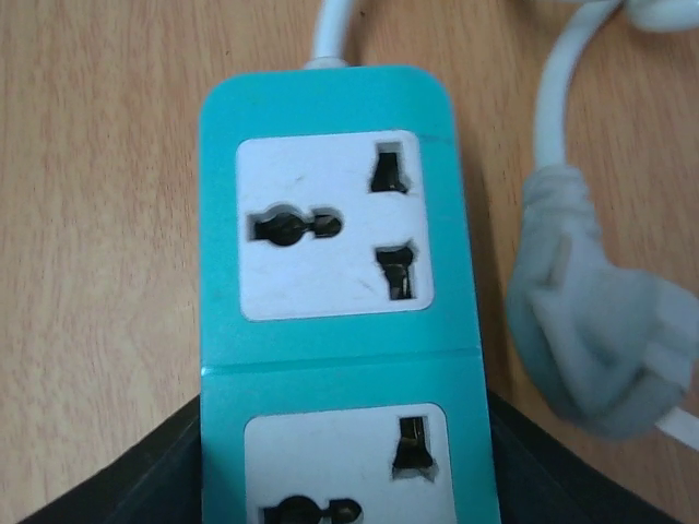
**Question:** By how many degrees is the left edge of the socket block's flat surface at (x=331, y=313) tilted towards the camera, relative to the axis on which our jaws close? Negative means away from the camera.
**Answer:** 1

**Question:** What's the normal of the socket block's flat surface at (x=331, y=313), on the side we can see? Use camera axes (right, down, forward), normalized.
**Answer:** x=0.02, y=-0.17, z=-0.98

